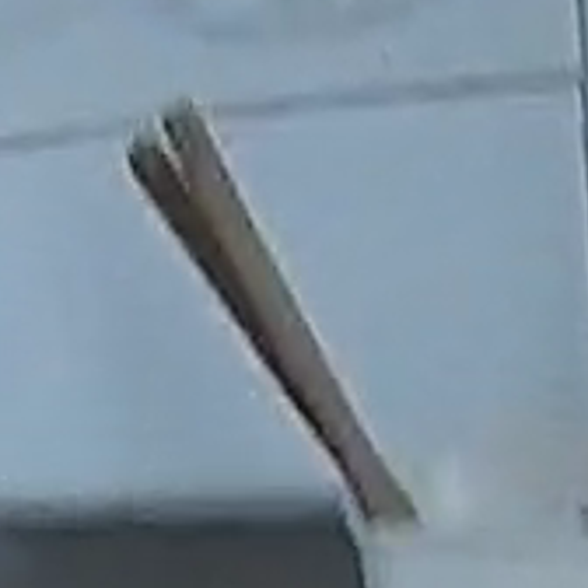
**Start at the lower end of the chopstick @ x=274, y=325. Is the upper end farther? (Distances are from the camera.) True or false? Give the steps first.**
Ends: upper x=150, y=122; lower x=400, y=529
Axis, lower to upper (right, down, forward): [-0.52, -0.84, -0.15]
Result: False.

